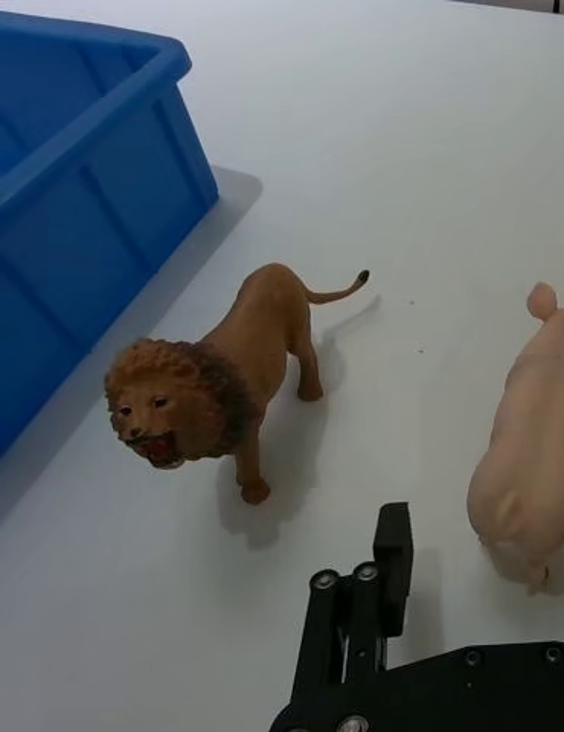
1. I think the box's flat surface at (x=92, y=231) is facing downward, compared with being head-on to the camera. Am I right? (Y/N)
Y
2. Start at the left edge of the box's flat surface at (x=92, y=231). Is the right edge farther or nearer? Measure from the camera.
farther
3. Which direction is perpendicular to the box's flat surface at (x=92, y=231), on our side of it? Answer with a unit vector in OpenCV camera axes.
(0.89, 0.26, -0.38)
